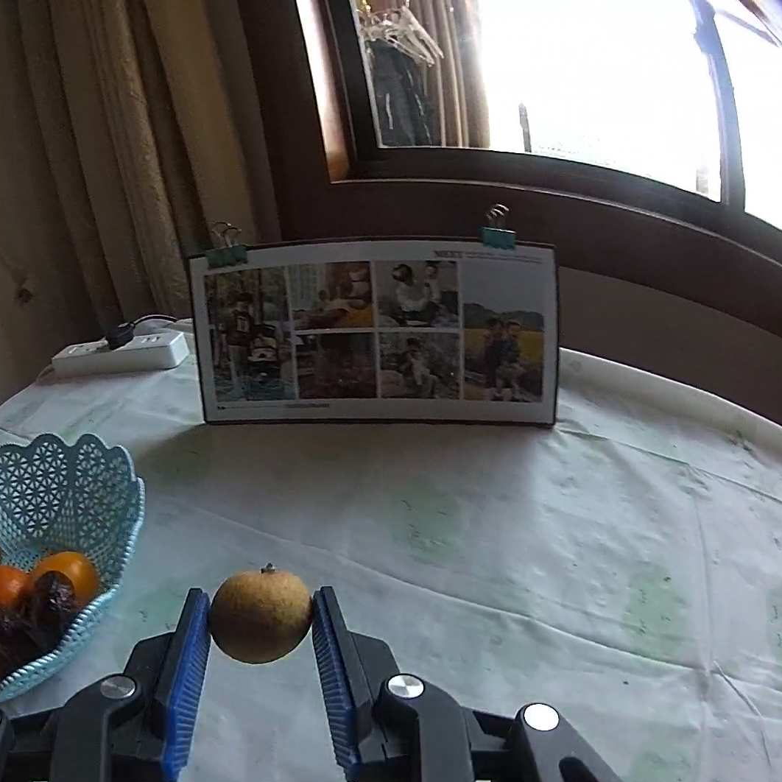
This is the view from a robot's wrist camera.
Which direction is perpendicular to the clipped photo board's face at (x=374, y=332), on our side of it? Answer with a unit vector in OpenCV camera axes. [0.01, 0.18, -0.98]
